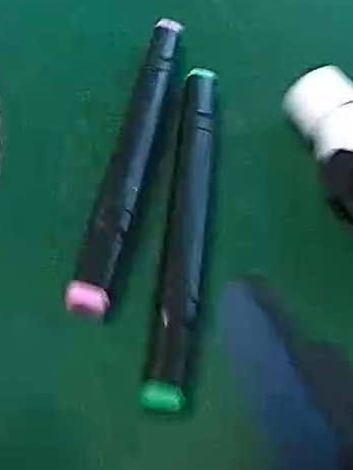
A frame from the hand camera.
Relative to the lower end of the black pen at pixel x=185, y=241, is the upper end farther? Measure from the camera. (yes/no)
yes
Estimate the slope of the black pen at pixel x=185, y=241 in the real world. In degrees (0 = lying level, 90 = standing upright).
1 degree
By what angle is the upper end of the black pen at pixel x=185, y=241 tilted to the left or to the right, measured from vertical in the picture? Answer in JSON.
{"direction": "right", "degrees": 8}
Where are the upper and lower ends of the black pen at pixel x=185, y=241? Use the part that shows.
x=204, y=69 and x=158, y=412
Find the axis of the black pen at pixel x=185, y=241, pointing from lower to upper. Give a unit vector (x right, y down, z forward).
[0.11, -0.83, 0.54]
